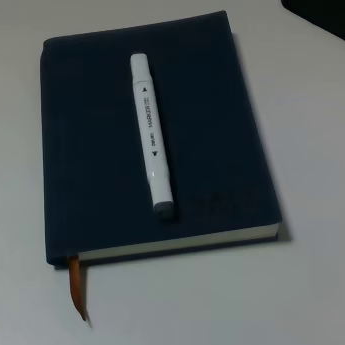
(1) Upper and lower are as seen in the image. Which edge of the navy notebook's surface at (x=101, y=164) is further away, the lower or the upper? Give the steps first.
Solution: Normal (right, down, forward): (-0.04, -0.63, -0.78)
Result: the upper edge
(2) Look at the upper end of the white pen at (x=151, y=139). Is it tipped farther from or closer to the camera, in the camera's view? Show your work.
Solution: Ends: upper (x=138, y=53); lower (x=164, y=220)
Axis, lower to upper (right, down, forward): (-0.14, -0.75, 0.64)
Result: farther from the camera
